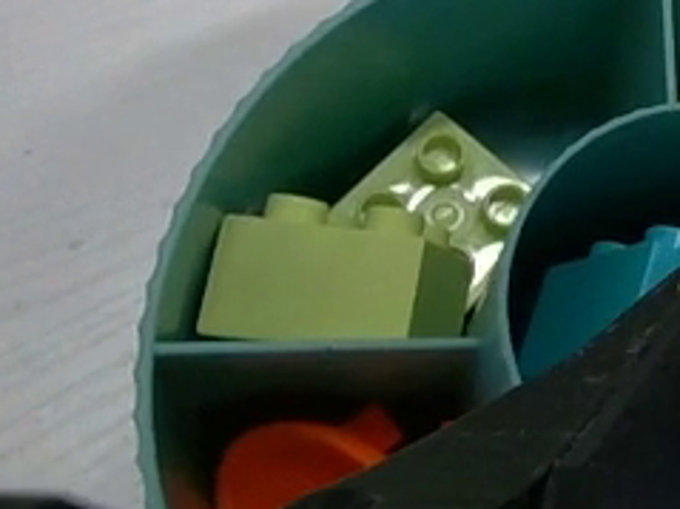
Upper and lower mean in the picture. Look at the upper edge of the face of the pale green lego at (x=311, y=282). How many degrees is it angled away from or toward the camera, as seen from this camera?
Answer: away from the camera by 26°
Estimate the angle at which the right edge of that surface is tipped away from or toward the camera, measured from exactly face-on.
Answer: toward the camera by 6°
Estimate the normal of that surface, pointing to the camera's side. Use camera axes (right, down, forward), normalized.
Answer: (-0.08, -0.45, -0.89)
